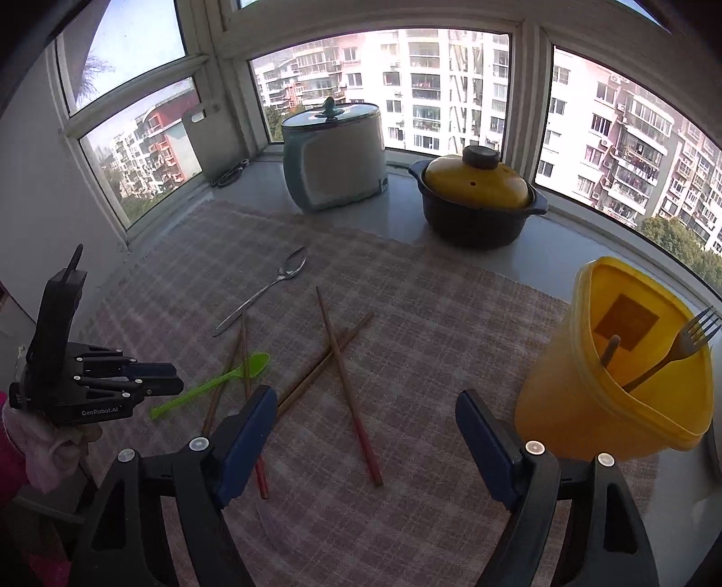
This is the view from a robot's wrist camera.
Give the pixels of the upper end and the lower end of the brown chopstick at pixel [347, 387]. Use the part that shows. [317, 286] and [380, 486]
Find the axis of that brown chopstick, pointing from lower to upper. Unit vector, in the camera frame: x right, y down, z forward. [-0.29, -0.70, 0.65]
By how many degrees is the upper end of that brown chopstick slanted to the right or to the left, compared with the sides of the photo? to the left by 17°
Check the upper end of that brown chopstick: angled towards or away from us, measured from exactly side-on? away from us
